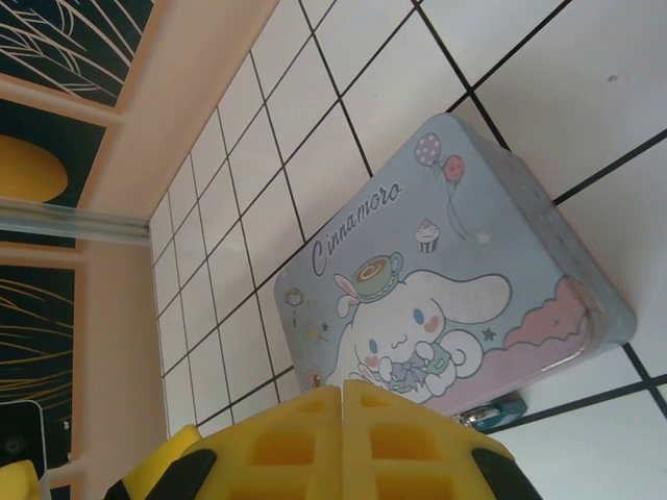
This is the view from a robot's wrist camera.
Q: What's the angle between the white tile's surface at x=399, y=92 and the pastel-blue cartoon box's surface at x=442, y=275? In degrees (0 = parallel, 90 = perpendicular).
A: 1°.
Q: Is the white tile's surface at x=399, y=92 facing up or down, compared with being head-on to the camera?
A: Up.
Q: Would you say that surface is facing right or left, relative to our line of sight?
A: Left.
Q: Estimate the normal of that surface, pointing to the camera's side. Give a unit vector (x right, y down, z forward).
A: x=-0.75, y=-0.10, z=-0.65
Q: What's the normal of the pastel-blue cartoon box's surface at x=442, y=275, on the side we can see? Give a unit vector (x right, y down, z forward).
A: x=-0.75, y=-0.09, z=-0.66
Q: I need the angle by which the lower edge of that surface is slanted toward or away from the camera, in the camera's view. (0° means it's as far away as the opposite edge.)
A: Toward by 3°.
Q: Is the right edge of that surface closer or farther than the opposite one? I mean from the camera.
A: Closer.
